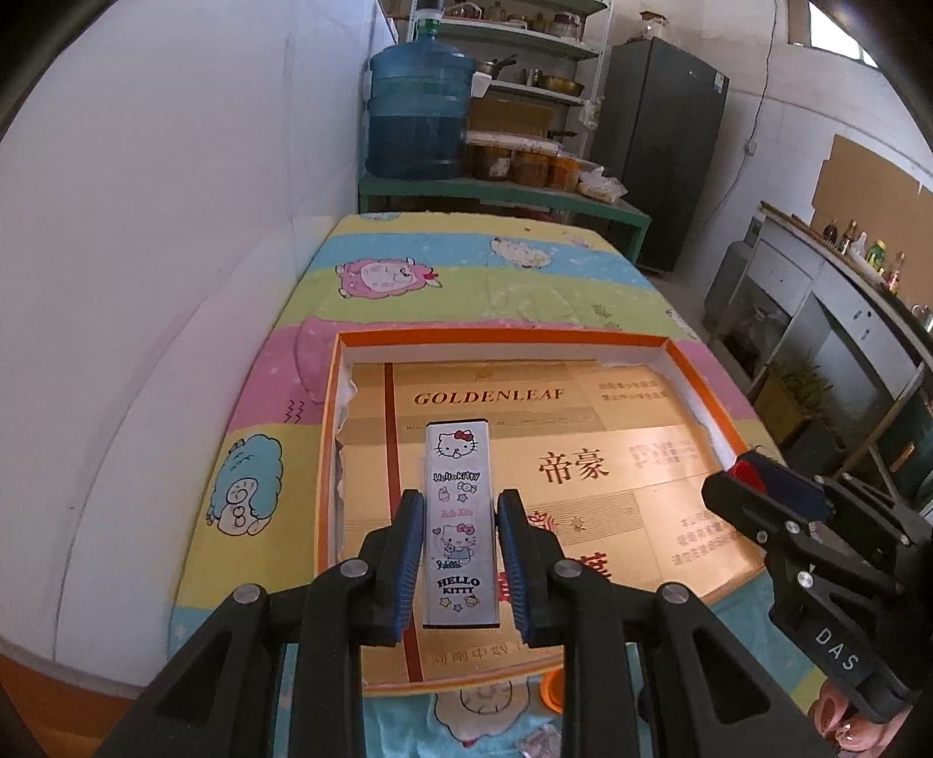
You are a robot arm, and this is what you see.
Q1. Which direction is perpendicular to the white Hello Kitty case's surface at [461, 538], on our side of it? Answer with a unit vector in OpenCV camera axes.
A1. x=-0.05, y=-0.62, z=-0.78

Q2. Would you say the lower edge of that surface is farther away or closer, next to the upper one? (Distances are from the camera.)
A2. Closer.

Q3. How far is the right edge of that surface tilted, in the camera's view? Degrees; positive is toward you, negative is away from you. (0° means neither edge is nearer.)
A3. 4

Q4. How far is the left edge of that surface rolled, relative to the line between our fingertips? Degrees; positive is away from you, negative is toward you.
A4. 4

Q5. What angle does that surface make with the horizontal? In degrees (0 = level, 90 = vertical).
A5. 13°.

